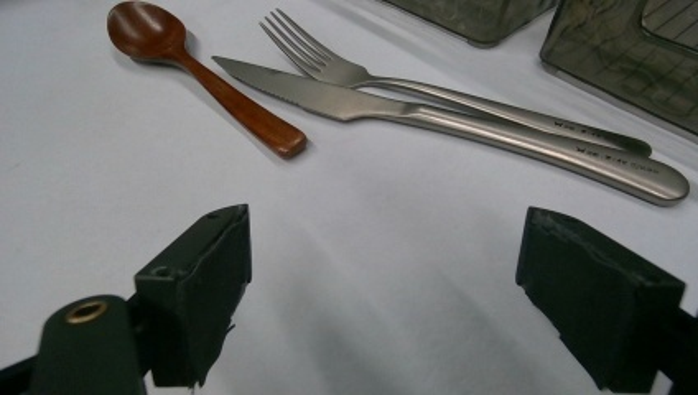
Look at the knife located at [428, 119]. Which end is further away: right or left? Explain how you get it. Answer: Ends: right [694, 181]; left [211, 70]
Axis, left to right (right, down, forward): [0.90, 0.29, -0.31]
Result: The left end.
